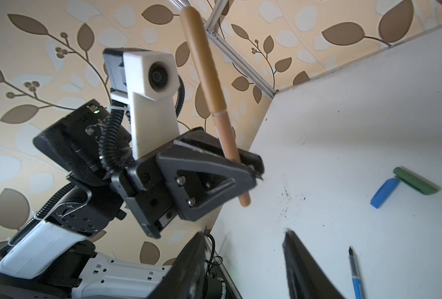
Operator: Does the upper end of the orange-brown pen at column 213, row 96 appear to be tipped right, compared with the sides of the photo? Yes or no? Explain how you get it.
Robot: Ends: upper column 186, row 7; lower column 234, row 164
Result: no
